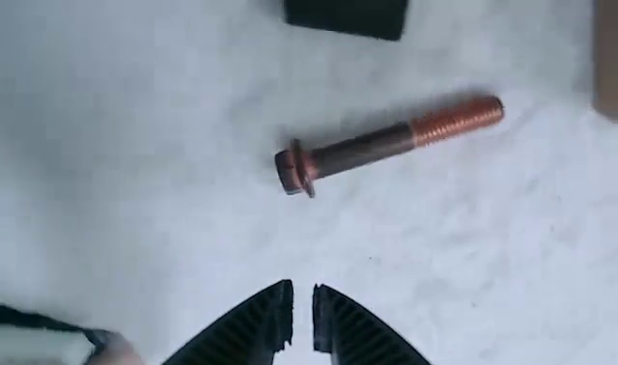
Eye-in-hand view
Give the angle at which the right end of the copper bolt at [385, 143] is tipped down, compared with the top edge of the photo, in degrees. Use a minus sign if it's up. -17
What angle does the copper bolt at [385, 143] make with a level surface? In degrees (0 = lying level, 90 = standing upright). 2°
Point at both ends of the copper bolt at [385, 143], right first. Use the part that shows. [502, 106] and [279, 177]
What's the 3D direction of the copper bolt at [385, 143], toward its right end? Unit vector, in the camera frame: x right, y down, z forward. x=0.95, y=-0.29, z=-0.12
